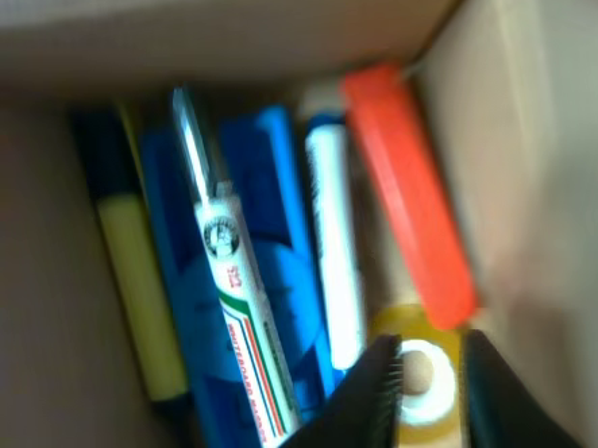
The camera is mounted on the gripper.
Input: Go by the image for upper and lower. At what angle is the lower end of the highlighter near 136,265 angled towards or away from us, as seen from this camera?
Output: 4 deg away.
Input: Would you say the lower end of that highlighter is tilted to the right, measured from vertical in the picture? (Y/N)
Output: Y
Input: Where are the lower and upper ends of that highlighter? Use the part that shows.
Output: 177,419 and 96,108
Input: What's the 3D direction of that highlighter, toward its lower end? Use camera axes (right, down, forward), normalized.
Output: [0.22, 0.97, 0.06]
